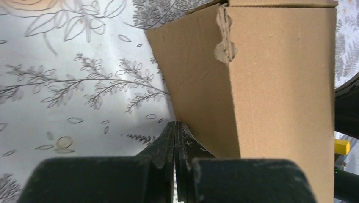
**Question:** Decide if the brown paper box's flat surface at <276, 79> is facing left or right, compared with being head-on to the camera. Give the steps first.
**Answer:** Normal (right, down, forward): (0.56, 0.09, -0.82)
Result: right

